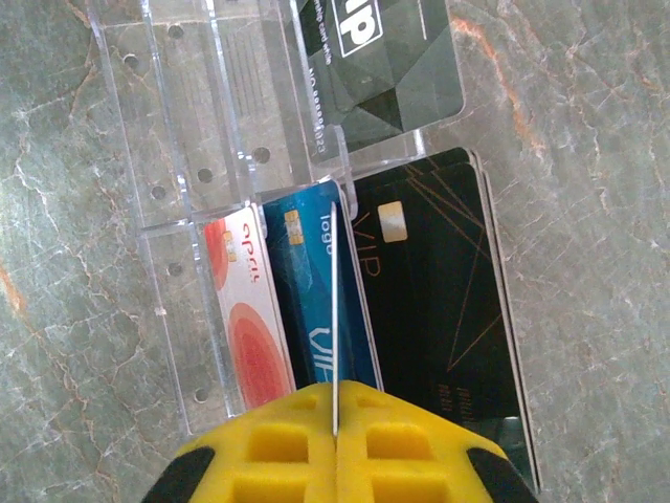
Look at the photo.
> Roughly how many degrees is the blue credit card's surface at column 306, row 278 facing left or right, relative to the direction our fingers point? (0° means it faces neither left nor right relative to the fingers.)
Left by 44 deg.
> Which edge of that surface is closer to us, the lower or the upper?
Upper.
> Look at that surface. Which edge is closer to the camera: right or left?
Right.
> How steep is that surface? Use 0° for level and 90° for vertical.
53 deg.
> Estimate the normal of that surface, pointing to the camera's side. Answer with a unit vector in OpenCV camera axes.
x=-0.68, y=0.11, z=-0.73
